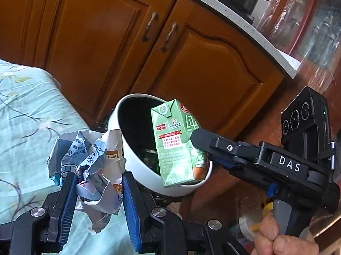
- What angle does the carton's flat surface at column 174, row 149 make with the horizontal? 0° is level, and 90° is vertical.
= 69°
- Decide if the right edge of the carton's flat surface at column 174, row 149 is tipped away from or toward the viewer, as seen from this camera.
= toward
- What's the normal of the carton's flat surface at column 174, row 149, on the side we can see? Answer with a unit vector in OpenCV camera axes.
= (-0.38, -0.15, -0.91)
